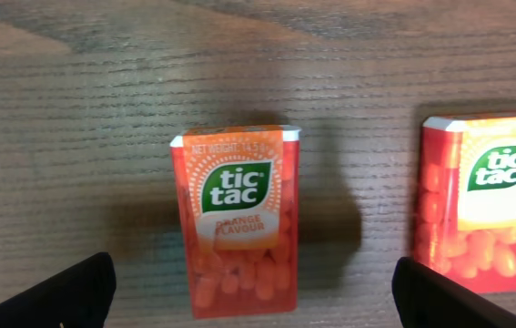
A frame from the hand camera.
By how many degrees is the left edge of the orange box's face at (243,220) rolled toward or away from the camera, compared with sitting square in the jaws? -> toward the camera by 6 deg
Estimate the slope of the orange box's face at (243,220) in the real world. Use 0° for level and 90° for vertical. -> 2 deg
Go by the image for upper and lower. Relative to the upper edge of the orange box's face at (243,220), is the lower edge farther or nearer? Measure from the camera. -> farther
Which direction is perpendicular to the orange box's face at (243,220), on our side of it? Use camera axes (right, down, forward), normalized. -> [0.08, 0.25, -0.96]
